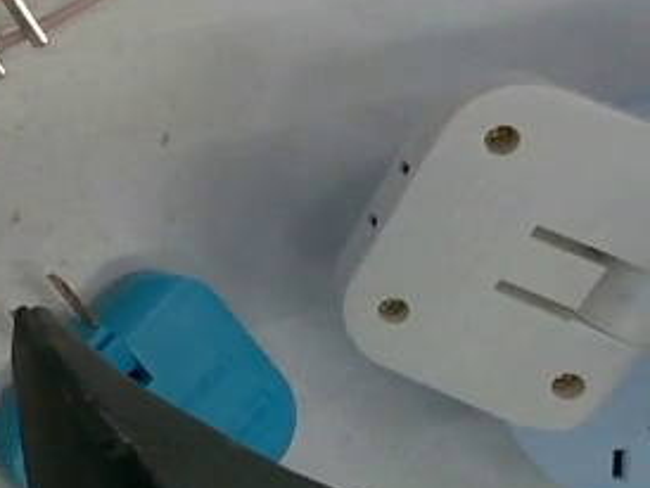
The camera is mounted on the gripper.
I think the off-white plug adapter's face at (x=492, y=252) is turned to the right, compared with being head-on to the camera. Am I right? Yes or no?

yes

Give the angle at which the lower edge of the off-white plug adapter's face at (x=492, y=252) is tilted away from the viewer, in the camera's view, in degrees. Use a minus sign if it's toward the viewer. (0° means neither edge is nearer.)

25

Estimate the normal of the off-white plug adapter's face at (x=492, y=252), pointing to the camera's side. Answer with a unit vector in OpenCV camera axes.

(0.16, 0.39, -0.90)

